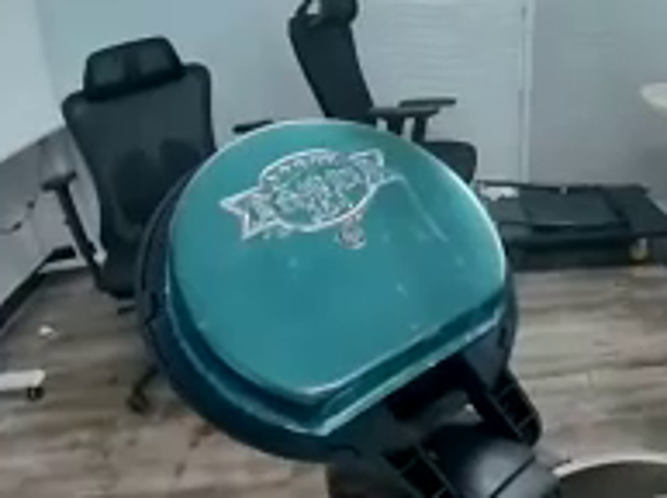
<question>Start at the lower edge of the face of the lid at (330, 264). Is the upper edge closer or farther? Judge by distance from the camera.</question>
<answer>farther</answer>
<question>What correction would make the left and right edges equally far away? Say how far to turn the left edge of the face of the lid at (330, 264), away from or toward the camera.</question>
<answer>turn it 5 degrees away from the camera</answer>
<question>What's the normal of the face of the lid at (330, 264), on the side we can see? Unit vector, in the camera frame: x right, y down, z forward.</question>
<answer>x=0.08, y=-0.52, z=-0.85</answer>
